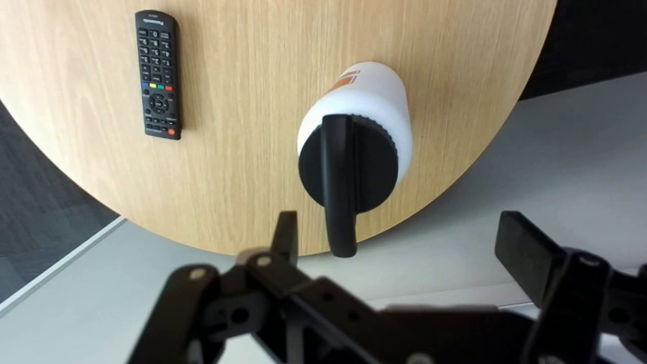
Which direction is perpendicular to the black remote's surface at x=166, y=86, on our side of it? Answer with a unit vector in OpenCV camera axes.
[-0.15, 0.39, -0.91]
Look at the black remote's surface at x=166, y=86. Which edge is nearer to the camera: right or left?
right
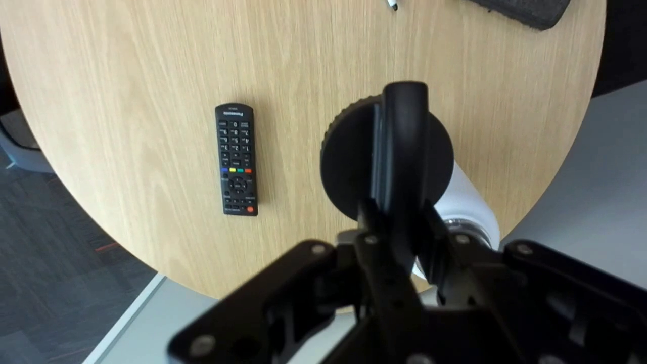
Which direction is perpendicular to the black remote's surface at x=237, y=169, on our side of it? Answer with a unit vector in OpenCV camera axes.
[-0.07, 0.34, -0.94]
